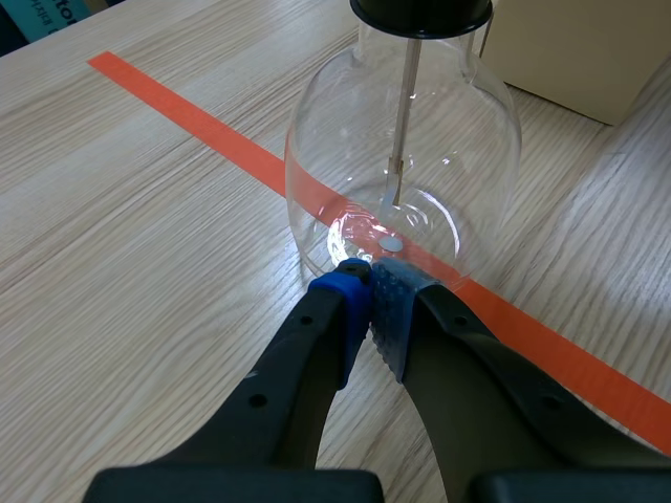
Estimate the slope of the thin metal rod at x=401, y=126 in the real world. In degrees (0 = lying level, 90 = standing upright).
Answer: 67 degrees.
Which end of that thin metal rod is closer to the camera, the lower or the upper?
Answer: The upper end.
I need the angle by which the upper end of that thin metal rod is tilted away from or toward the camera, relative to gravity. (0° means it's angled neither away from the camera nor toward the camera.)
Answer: 23 degrees away from the camera.
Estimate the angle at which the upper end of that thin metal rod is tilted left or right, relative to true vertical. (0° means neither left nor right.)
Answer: 2 degrees right.
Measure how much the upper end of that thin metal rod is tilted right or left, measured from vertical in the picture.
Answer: 9 degrees right.
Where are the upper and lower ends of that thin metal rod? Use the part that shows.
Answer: x=415, y=39 and x=389, y=204
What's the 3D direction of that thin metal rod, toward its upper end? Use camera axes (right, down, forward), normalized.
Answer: x=0.07, y=-0.83, z=-0.55
